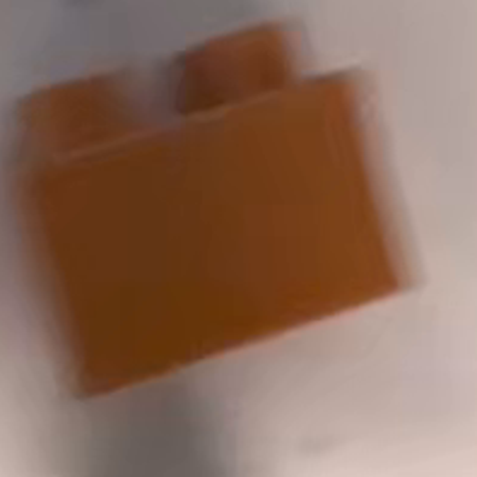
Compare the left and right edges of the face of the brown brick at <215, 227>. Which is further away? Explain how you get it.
Normal (right, down, forward): [0.20, 0.04, -0.98]
Result: The right edge

